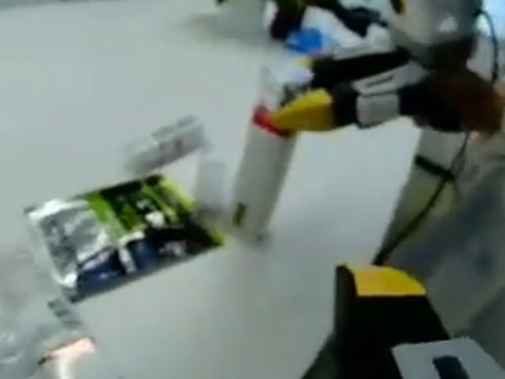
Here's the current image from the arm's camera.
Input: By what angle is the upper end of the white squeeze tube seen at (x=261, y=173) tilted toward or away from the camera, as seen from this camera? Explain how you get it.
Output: Ends: upper (x=272, y=106); lower (x=247, y=239)
Axis, lower to upper (right, down, forward): (0.15, -0.82, -0.55)
Result: toward by 32°
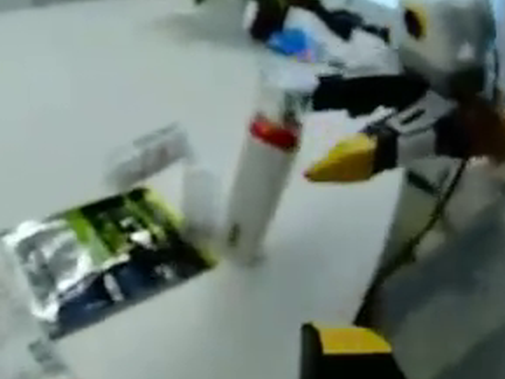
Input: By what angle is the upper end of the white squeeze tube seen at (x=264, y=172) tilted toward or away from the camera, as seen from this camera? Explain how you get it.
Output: Ends: upper (x=288, y=82); lower (x=233, y=261)
Axis, lower to upper (right, down, forward): (0.27, -0.83, -0.49)
Result: toward by 28°
